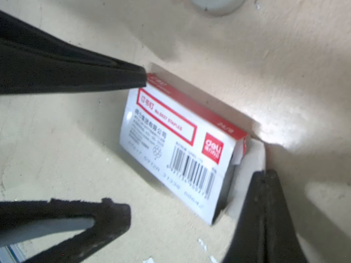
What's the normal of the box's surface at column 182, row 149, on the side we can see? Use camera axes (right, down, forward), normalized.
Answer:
x=-0.72, y=0.21, z=-0.67
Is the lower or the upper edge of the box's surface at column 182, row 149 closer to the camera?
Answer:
Upper.
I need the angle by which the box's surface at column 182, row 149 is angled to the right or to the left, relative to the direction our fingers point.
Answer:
29° left.
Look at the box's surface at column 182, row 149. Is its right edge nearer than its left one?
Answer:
Yes.
